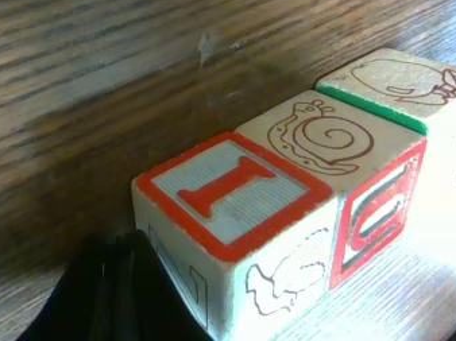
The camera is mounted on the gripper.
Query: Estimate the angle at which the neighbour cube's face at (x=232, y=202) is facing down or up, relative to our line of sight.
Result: 43 degrees up
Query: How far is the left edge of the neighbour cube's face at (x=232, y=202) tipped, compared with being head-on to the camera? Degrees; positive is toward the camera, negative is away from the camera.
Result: 5
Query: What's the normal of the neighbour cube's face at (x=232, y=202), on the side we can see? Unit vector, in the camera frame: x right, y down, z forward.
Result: x=0.05, y=-0.73, z=-0.68
